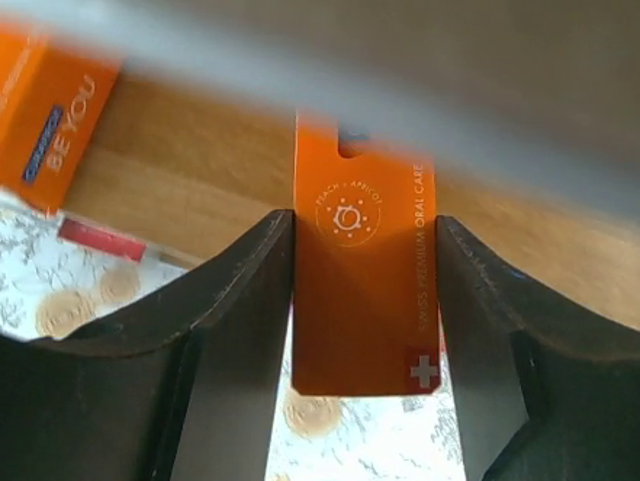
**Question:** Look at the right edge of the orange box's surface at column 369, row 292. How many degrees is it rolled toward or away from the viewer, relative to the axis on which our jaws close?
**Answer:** 2° toward the viewer

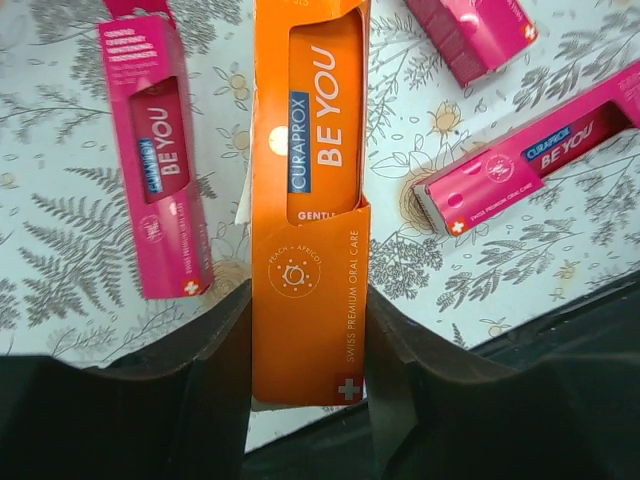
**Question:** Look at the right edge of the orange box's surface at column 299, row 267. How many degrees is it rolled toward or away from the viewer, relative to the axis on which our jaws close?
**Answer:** 2° away from the viewer

